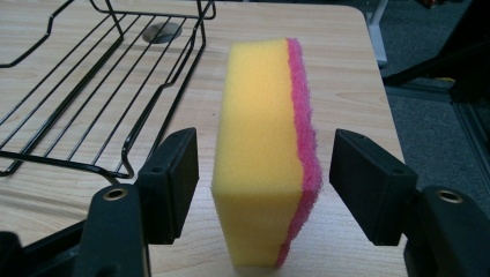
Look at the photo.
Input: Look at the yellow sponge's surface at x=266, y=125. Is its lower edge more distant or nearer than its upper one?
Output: nearer
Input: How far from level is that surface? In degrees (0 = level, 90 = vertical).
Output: 1 degree
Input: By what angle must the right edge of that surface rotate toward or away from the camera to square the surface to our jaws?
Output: turn it away from the camera by 4 degrees
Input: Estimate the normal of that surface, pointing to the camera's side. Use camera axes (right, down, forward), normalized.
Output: [-0.05, -0.59, -0.80]
